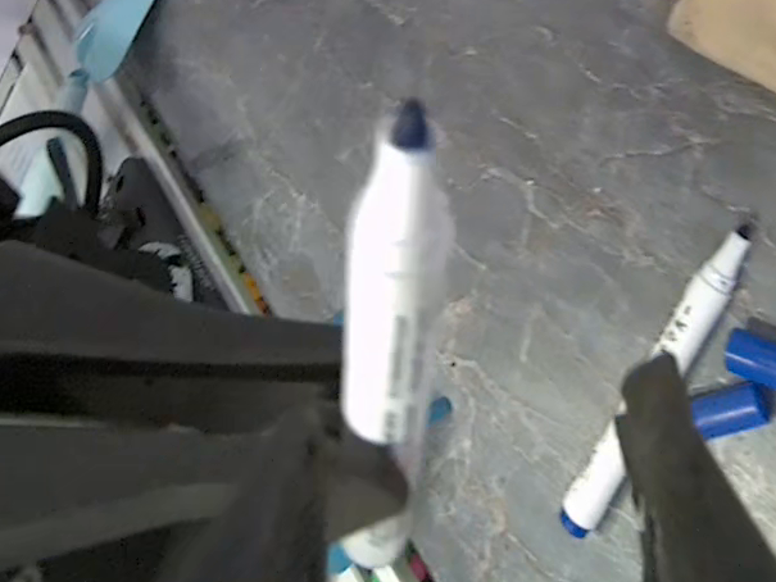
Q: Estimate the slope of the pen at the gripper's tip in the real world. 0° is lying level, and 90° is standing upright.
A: 34°.
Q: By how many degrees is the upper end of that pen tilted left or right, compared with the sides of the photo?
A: 4° right.
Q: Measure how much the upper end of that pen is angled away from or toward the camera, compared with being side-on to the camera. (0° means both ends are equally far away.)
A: 56° toward.
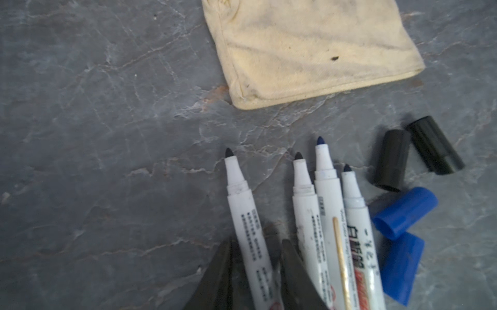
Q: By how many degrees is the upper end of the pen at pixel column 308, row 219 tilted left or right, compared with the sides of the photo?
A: 9° left.
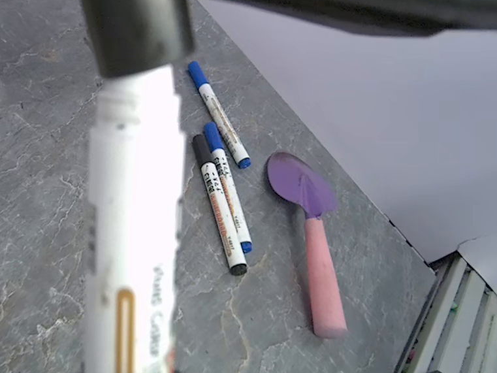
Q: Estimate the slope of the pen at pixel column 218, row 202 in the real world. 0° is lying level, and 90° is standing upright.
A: 1°.
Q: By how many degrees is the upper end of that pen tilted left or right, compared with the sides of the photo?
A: 17° left.
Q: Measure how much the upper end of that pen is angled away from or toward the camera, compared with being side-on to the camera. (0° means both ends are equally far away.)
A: 29° away.
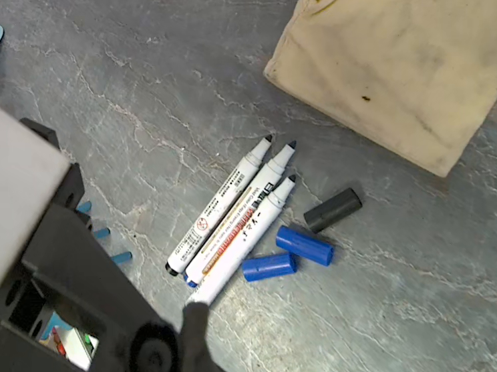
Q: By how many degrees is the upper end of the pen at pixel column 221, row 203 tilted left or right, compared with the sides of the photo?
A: 37° right.
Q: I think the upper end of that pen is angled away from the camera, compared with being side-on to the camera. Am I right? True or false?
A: False.
